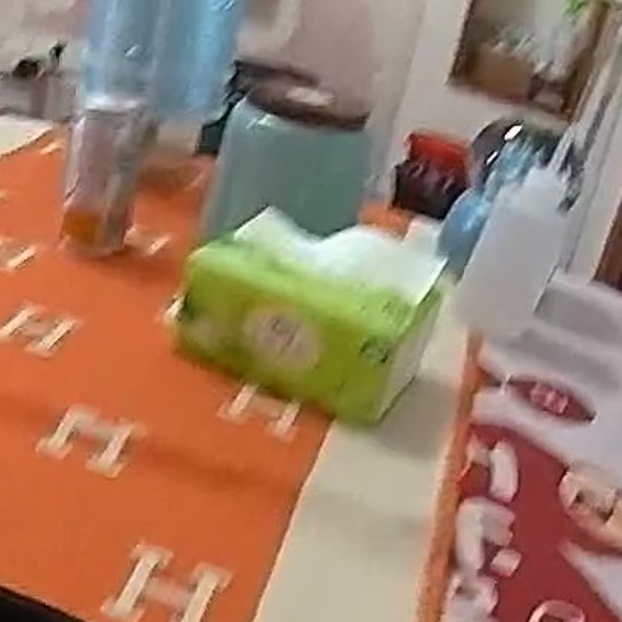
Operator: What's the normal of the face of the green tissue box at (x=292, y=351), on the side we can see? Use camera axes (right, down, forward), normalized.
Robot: x=-0.37, y=0.26, z=-0.89
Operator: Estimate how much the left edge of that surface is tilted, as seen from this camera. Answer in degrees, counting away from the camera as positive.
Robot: 24
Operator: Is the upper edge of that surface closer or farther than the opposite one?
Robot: Closer
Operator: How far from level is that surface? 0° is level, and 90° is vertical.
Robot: 88 degrees
